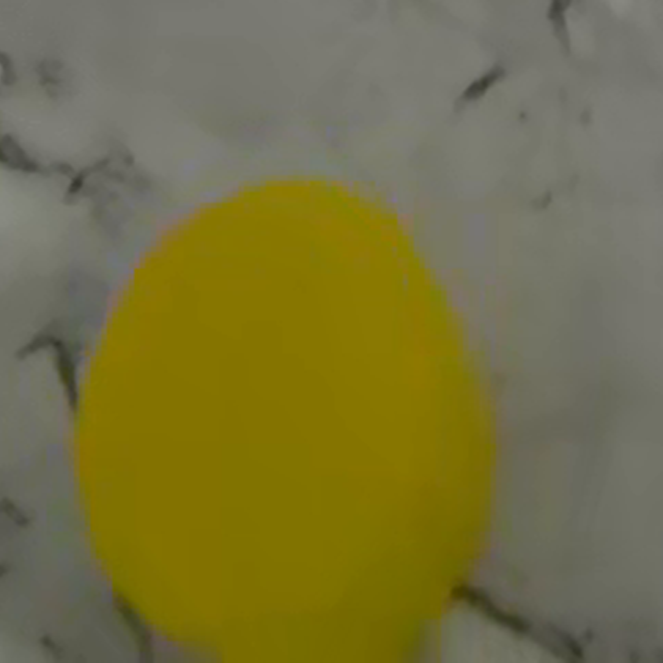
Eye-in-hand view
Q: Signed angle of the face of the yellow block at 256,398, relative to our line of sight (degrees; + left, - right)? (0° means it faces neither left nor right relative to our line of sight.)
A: 14
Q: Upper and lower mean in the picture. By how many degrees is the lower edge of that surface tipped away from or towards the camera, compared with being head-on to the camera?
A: 10° towards.
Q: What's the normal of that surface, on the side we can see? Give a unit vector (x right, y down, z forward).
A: [-0.22, -0.18, -0.96]
